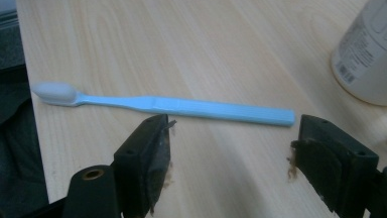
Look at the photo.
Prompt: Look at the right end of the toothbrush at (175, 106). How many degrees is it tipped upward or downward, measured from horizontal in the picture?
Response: Down by 5 degrees.

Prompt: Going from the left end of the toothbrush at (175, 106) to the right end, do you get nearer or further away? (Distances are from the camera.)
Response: Nearer.

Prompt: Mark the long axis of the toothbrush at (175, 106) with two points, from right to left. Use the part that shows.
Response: (294, 118) and (31, 93)

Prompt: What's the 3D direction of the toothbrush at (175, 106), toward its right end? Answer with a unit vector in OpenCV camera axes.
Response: x=0.99, y=0.09, z=-0.10

